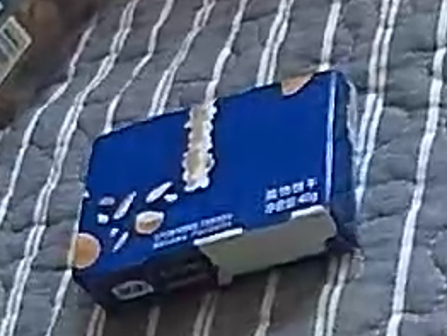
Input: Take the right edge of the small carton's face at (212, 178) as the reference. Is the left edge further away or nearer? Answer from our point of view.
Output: Further away.
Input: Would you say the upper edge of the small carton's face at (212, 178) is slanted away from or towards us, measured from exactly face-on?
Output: Away.
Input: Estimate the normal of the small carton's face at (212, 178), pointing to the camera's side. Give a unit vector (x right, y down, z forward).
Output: x=-0.43, y=-0.60, z=-0.67
